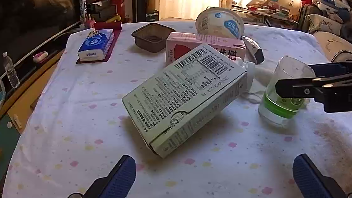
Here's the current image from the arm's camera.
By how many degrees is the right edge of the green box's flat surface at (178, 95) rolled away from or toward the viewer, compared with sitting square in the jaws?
10 degrees toward
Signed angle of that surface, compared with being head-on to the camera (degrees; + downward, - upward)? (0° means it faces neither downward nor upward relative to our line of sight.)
-39
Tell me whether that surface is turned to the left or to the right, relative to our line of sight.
left
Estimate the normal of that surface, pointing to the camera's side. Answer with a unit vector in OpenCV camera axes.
[-0.30, -0.59, -0.75]
